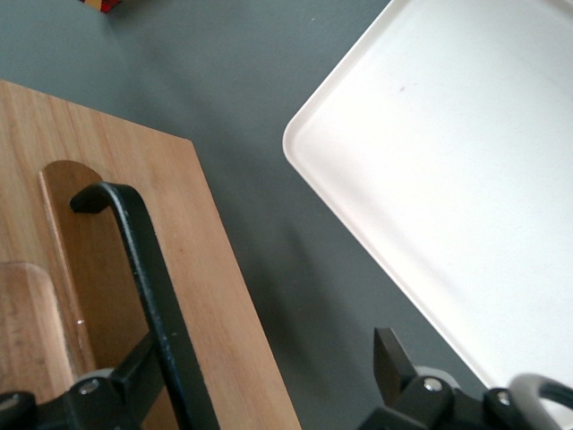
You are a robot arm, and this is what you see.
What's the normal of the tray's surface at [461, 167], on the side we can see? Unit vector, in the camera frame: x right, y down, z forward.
[-0.46, -0.01, -0.89]

